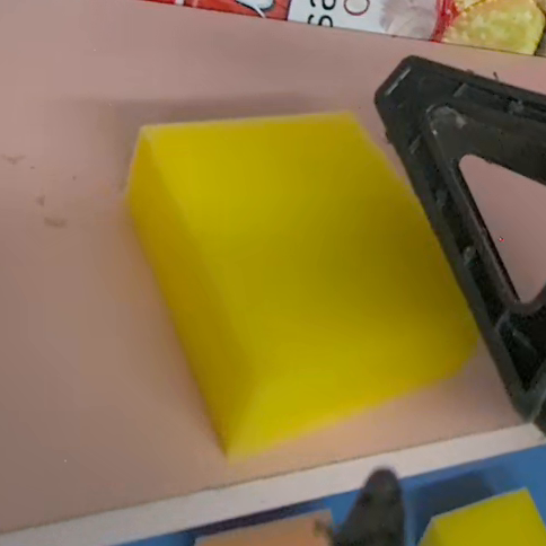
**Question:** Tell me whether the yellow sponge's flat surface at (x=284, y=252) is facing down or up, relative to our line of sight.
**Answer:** Up

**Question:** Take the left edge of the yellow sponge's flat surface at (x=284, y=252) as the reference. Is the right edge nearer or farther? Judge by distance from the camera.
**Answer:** Farther

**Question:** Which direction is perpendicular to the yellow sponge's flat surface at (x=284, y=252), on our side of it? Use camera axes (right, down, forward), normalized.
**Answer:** x=0.25, y=-0.66, z=-0.70

